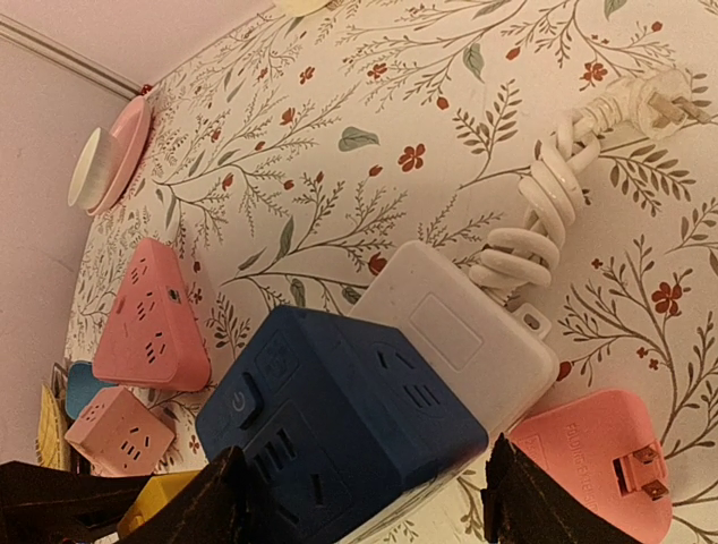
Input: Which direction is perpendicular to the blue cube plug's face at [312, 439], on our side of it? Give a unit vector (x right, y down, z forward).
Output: x=-0.57, y=-0.23, z=-0.79
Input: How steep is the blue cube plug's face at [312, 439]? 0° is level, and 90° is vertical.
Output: 0 degrees
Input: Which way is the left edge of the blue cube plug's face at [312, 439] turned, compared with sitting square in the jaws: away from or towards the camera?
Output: away
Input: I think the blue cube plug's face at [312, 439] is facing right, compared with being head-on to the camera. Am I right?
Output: no
